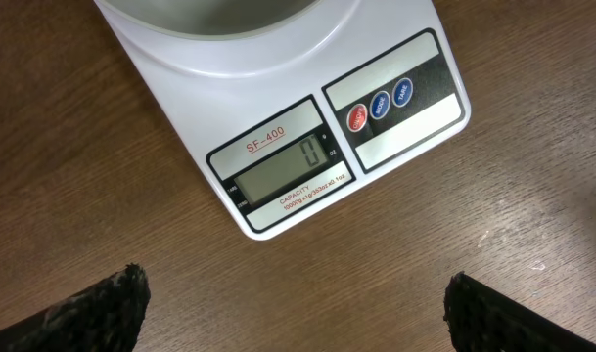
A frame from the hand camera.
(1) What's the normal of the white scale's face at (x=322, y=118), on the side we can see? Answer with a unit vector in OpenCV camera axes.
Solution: (0.10, 0.26, -0.96)
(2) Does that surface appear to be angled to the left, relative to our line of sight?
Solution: no
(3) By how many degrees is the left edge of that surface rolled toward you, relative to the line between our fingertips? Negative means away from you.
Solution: 7
